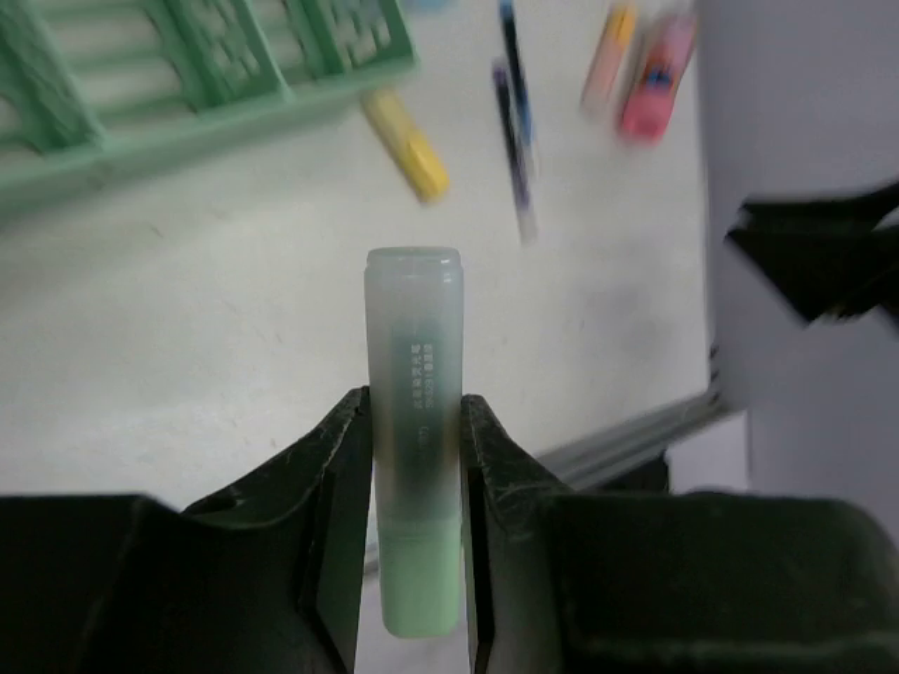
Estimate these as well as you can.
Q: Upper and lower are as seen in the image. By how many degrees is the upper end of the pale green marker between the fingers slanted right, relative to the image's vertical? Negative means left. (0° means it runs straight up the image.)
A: 0
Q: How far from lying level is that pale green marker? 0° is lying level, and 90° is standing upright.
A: 10 deg
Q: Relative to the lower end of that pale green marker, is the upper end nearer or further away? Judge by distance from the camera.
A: nearer
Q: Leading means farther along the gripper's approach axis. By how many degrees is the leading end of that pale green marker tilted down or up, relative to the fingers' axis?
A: up by 56 deg
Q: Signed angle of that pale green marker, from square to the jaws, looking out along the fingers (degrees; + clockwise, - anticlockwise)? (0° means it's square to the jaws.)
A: 1
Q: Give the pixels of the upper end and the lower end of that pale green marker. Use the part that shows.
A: 417,248 and 418,636
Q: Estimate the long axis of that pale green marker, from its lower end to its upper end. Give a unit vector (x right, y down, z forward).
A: [0.01, -0.96, -0.28]
